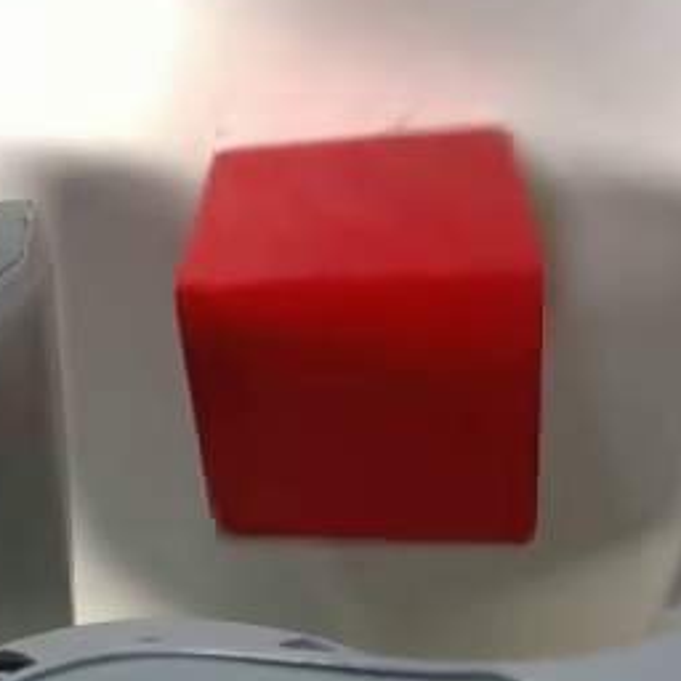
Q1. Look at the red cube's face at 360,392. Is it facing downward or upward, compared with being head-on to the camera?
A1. down

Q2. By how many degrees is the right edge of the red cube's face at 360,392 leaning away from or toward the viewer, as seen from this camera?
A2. away by 2°

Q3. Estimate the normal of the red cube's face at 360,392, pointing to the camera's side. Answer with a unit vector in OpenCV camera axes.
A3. [0.01, 0.47, -0.88]

